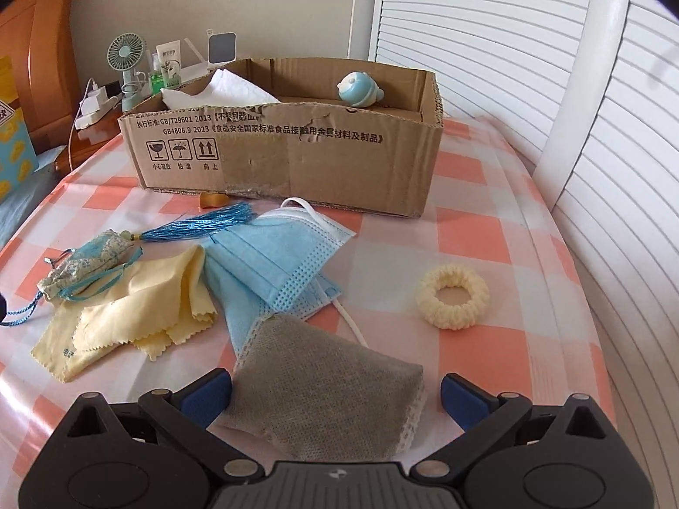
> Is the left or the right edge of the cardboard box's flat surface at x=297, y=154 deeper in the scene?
The left edge.
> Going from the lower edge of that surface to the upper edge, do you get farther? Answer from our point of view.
No.
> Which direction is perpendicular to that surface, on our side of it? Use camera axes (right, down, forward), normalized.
(-0.20, 0.68, -0.71)
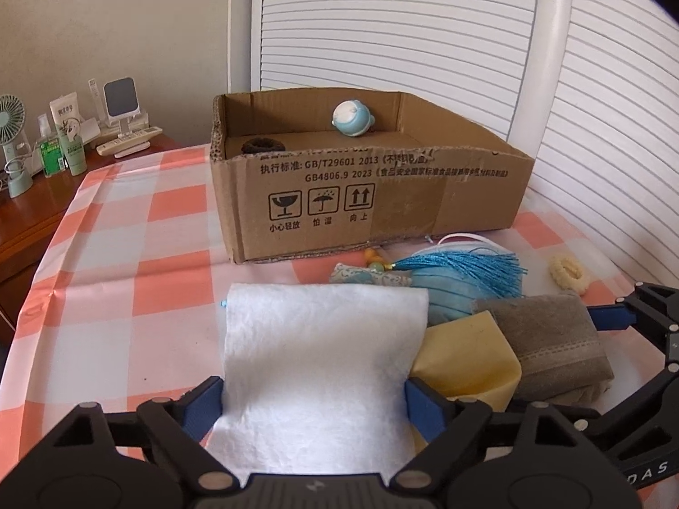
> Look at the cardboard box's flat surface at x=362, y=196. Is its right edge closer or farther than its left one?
Farther.
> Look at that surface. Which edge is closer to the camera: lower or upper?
The upper edge.
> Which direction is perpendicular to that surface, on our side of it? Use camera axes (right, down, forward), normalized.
(0.32, 0.61, -0.72)
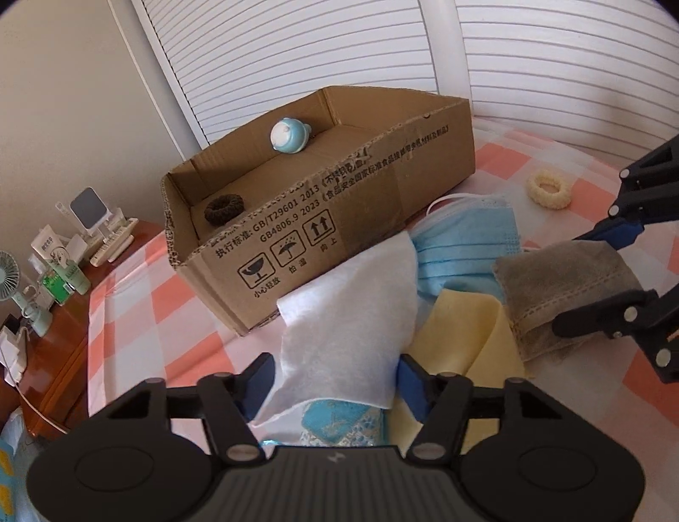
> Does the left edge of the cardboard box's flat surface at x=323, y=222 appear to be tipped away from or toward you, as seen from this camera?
Toward me.
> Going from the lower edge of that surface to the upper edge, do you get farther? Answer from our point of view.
No.
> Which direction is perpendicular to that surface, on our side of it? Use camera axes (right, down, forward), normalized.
(0.54, 0.47, -0.70)
